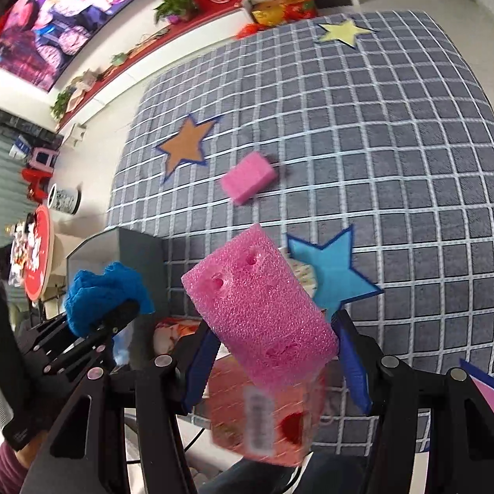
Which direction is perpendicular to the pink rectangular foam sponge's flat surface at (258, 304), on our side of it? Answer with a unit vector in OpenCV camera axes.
(-0.11, -0.20, -0.97)
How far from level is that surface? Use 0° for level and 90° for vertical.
21 deg
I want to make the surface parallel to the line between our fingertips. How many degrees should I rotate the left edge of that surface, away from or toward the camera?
0 deg
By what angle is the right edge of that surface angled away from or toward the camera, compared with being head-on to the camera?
Toward the camera by 4 deg
